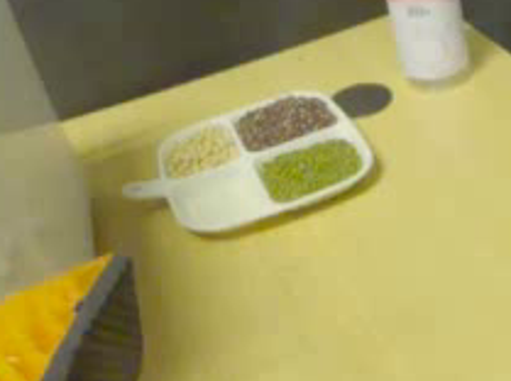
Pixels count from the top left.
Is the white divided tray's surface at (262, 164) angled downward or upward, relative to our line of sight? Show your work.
Normal (right, down, forward): x=-0.29, y=-0.70, z=-0.65
Result: Upward.
